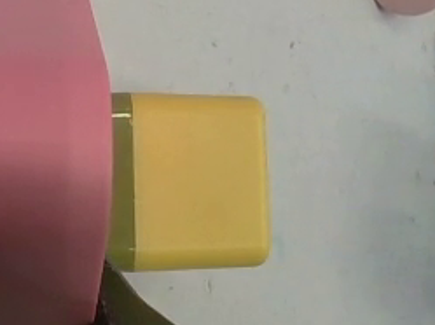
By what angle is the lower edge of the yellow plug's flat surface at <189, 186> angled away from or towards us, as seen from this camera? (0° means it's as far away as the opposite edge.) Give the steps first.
Normal (right, down, forward): x=0.36, y=-0.10, z=-0.93
Result: 4° towards us.
